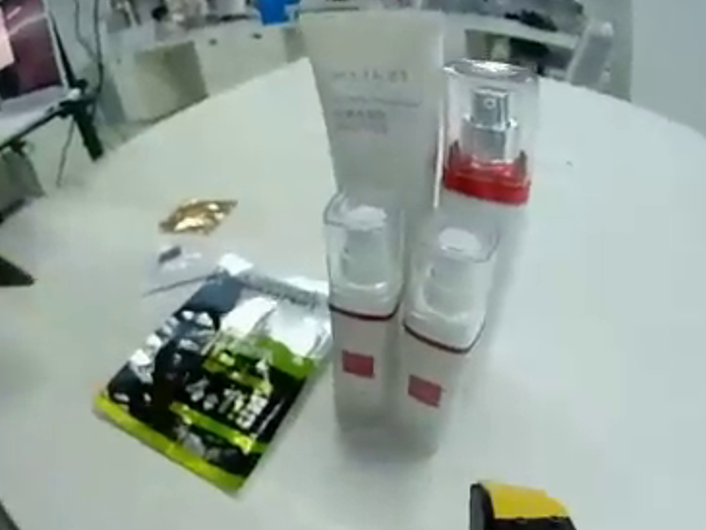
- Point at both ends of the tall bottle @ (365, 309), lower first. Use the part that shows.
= (361, 425) and (361, 193)
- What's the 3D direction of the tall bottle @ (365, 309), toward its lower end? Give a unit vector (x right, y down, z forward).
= x=0.03, y=0.86, z=0.50
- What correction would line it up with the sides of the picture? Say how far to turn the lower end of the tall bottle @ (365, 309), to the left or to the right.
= 0 deg
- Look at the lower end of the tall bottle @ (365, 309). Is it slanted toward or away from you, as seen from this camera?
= Away from me
